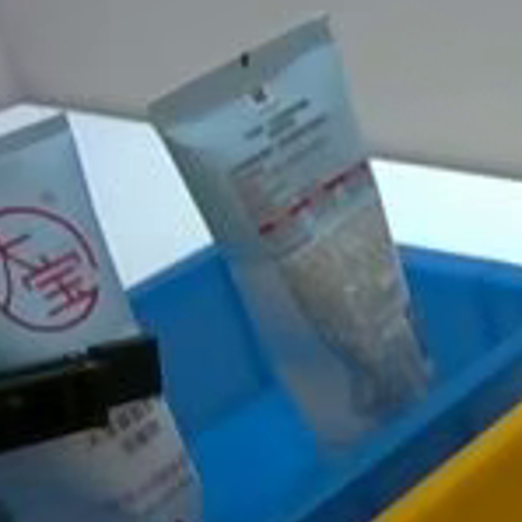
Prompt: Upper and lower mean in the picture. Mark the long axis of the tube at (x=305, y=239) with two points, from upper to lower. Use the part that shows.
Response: (x=231, y=32) and (x=374, y=435)

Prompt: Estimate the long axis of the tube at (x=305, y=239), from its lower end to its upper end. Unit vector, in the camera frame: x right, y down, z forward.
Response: x=-0.26, y=-0.80, z=-0.54

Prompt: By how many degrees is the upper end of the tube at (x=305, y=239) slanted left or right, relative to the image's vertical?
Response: left by 20°

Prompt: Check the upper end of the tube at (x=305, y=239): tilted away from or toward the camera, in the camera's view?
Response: toward

